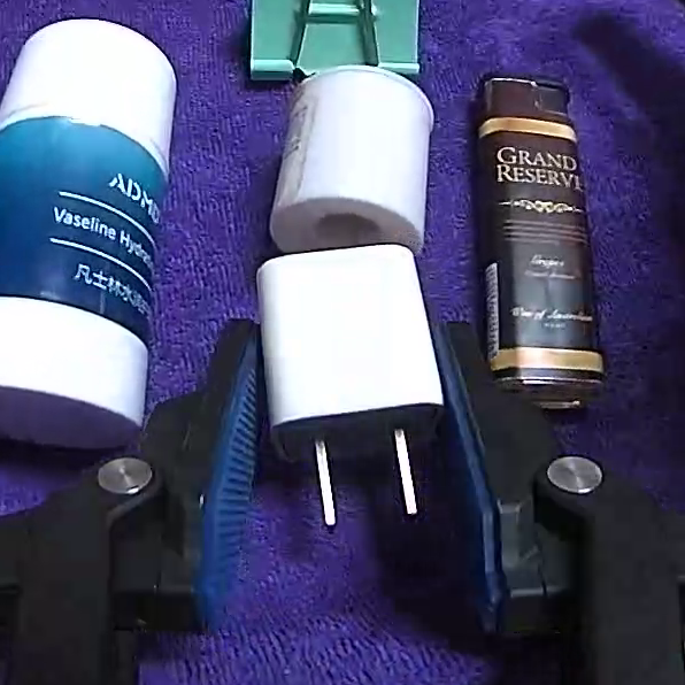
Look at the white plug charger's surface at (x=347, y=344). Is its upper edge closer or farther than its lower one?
farther

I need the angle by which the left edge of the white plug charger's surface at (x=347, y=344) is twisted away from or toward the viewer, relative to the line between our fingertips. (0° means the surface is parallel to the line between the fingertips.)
toward by 2 degrees

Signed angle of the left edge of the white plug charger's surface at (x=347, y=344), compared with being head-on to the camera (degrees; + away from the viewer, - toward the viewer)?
-3

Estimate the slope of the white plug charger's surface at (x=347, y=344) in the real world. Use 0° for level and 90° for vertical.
2 degrees

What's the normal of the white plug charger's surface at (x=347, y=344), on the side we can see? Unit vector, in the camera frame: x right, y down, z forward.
x=0.04, y=-0.39, z=-0.92

